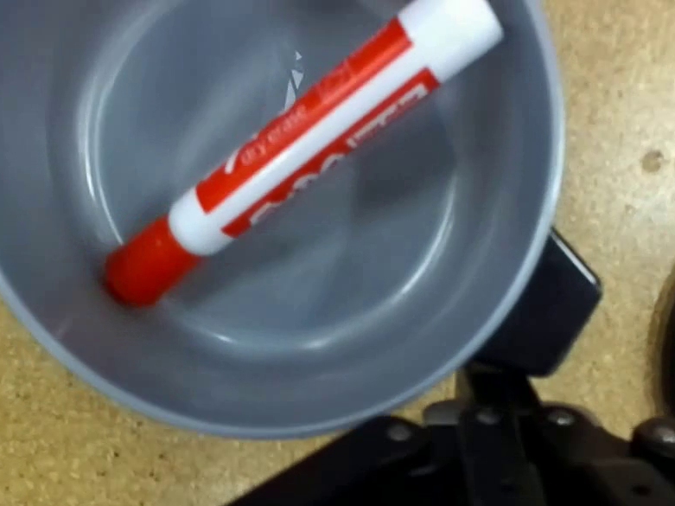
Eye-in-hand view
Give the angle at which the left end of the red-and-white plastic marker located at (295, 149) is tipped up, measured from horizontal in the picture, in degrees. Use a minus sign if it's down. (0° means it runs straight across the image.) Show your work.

Ends: left (111, 292); right (486, 0)
Result: -38

